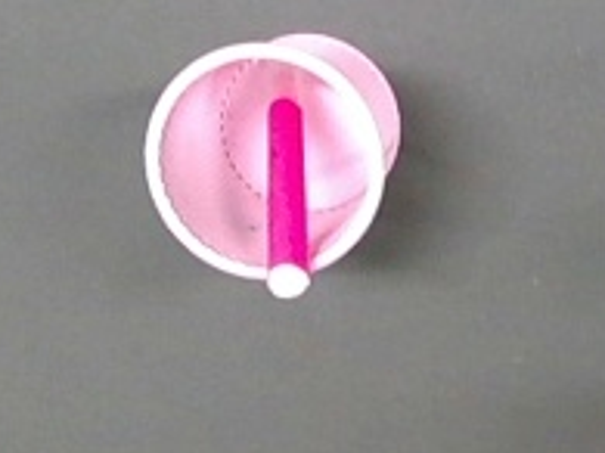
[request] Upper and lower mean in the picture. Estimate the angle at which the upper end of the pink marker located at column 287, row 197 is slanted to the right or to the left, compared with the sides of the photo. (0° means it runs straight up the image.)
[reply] left by 2°
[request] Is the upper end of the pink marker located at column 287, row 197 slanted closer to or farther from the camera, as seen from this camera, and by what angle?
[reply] farther by 44°
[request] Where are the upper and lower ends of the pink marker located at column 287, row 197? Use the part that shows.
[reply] column 284, row 97 and column 290, row 296
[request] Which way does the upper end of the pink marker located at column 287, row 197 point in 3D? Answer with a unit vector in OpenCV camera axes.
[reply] [-0.03, -0.74, 0.67]
